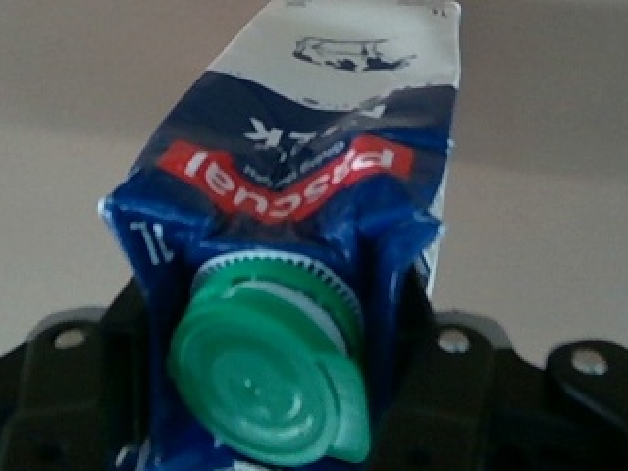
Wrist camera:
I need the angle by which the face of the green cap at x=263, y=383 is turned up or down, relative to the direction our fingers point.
8 deg down.
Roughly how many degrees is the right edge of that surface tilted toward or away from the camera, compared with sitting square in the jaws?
15 deg toward.
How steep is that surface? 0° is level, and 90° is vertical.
14 deg.
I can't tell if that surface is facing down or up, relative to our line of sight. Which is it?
Down.
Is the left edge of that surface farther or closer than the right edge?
Farther.
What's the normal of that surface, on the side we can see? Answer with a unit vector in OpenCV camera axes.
[-0.28, 0.51, -0.81]
